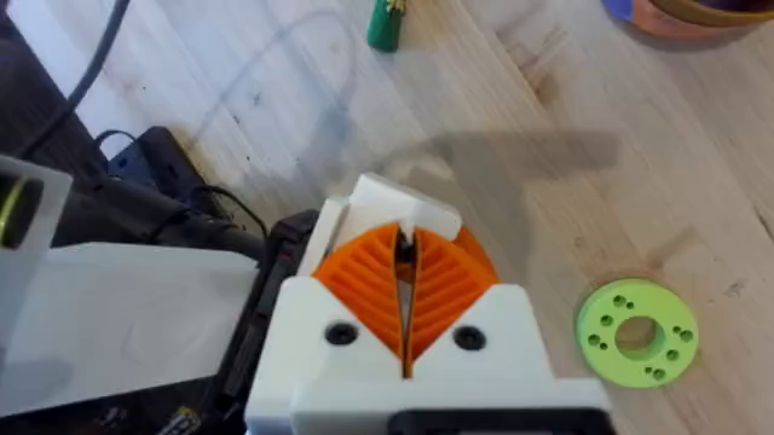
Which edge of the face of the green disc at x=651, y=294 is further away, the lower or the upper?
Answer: The lower edge
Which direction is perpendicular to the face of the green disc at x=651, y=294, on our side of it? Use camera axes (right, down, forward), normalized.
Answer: (-0.15, 0.09, -0.99)
